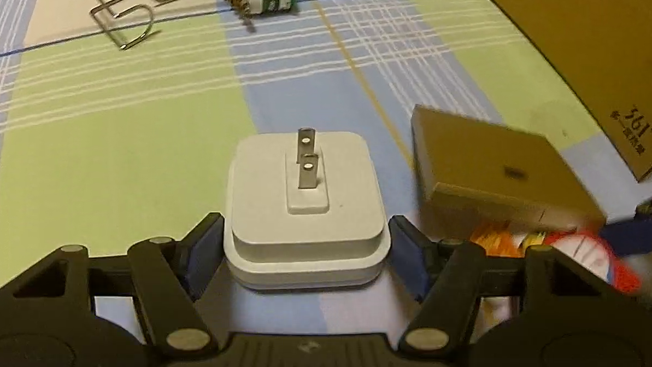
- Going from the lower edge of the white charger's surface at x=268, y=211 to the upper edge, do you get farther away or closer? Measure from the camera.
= Farther away
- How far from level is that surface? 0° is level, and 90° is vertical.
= 8 deg
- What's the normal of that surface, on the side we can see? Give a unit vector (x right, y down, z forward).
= (0.05, -0.58, -0.81)
